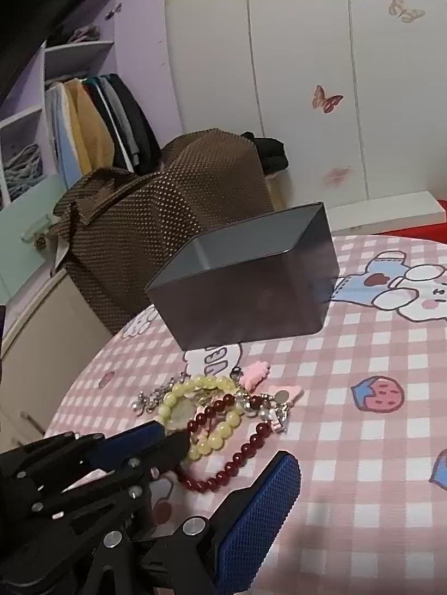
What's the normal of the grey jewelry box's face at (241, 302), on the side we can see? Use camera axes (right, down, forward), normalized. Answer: x=-0.40, y=0.58, z=-0.71
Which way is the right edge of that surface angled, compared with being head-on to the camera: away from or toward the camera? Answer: Toward
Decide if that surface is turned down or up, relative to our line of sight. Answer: Down
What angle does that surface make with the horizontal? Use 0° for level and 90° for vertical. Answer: 90°
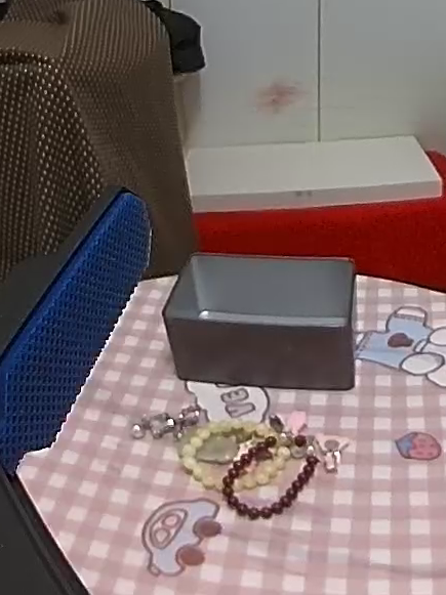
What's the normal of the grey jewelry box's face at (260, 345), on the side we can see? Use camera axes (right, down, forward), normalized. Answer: x=-0.23, y=0.58, z=-0.78
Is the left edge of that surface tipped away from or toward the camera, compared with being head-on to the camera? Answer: Away
